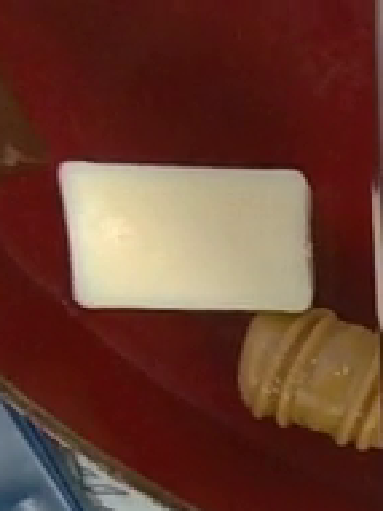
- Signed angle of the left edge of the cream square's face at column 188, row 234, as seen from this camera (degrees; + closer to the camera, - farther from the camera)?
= -11
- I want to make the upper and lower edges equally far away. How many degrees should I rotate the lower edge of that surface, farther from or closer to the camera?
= 0 deg
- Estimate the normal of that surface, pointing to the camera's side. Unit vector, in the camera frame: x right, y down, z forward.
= (-0.19, 0.02, -0.98)
